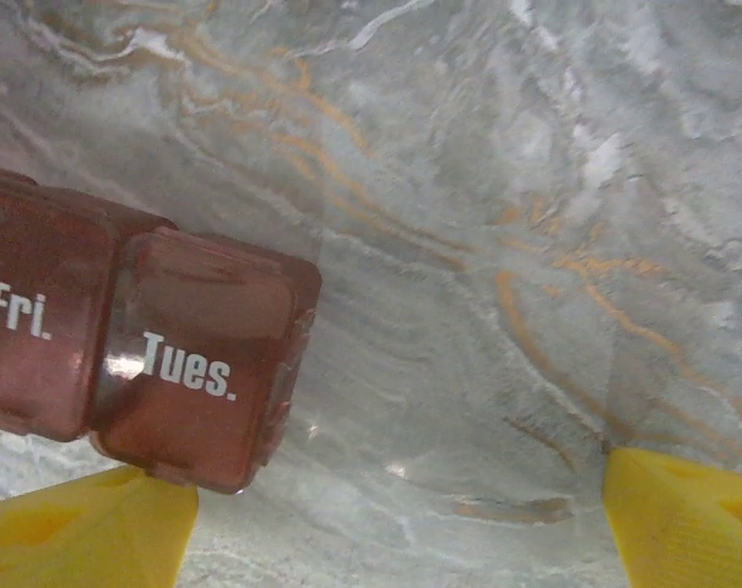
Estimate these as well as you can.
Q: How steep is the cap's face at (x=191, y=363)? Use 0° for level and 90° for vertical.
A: 1°.
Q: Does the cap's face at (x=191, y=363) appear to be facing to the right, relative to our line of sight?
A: No.
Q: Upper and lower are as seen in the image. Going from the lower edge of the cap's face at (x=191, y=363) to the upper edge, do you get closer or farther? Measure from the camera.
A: Closer.
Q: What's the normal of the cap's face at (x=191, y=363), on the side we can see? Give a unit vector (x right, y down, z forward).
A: (-0.09, 0.16, -0.98)
